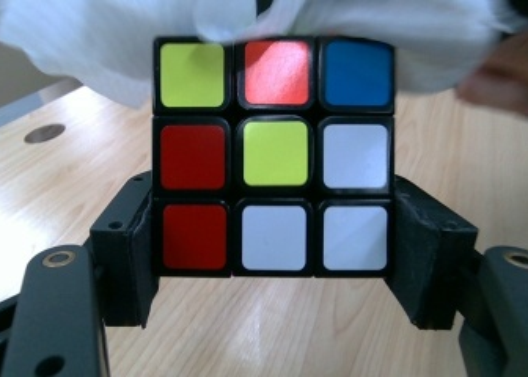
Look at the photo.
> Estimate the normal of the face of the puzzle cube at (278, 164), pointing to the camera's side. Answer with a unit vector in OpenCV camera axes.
(0.07, 0.07, -0.99)
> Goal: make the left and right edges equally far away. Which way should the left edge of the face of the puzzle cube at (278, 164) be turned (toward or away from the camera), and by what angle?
Turn it away from the camera by 7°.
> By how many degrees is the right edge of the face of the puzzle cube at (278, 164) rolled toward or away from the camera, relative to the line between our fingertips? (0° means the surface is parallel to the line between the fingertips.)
Toward by 2°.
